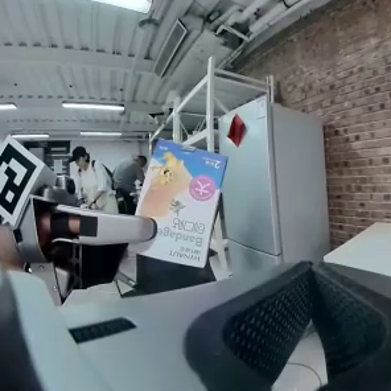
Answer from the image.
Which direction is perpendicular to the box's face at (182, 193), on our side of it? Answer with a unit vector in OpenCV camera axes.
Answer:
[-0.16, -0.09, -0.98]
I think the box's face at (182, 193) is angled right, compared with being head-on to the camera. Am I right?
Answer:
no
